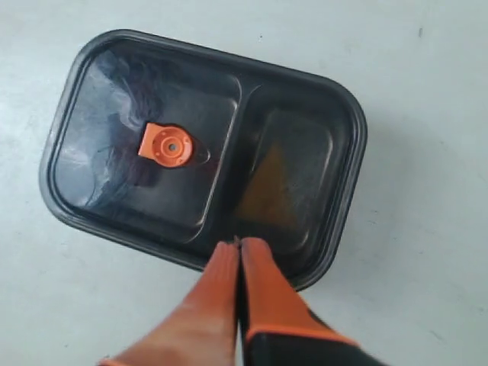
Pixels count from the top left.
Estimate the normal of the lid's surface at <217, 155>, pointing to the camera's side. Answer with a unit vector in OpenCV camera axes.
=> [-0.11, -0.04, -0.99]
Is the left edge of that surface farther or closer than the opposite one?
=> farther
